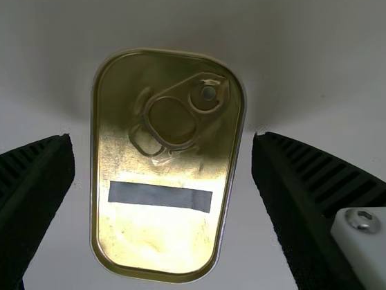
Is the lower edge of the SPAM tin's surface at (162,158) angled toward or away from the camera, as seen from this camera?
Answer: Away.
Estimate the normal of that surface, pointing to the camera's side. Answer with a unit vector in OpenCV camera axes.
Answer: x=-0.02, y=0.36, z=-0.93
